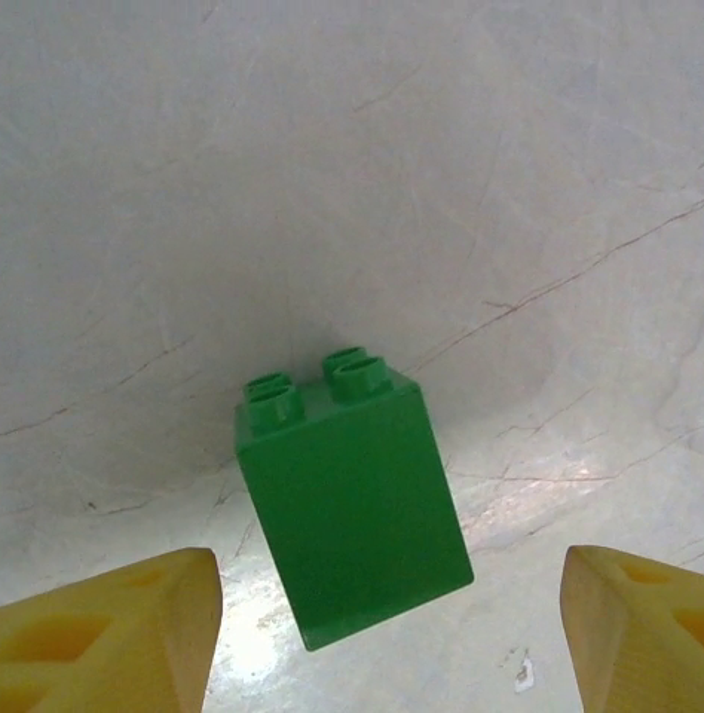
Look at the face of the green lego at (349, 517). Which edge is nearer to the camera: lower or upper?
upper

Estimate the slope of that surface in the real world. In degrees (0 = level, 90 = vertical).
5°

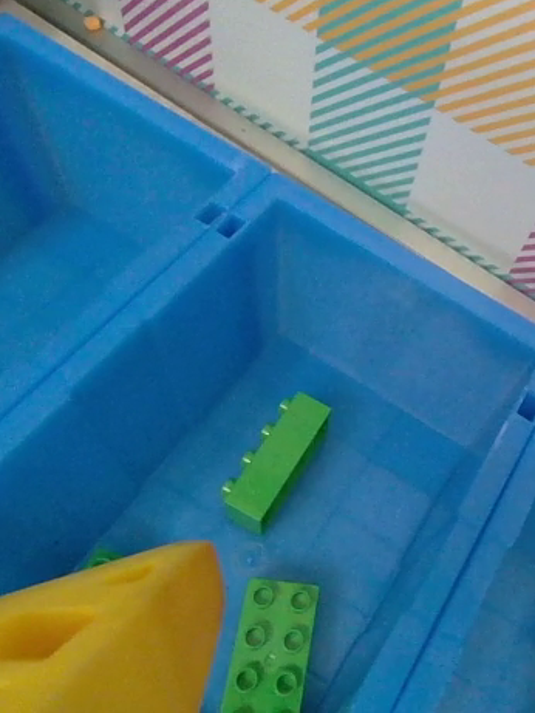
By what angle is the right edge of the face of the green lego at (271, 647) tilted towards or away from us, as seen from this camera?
0°

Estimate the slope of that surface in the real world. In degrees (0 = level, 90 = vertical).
2°

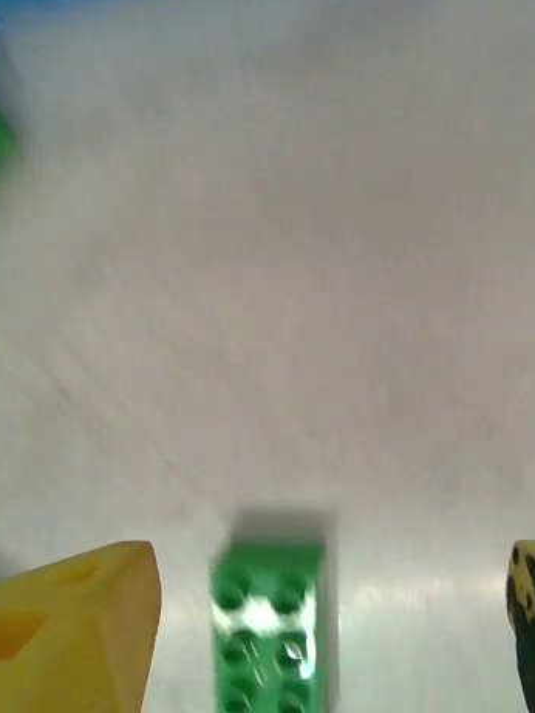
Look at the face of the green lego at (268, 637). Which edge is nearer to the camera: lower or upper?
upper

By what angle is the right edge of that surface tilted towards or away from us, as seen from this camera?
14° towards

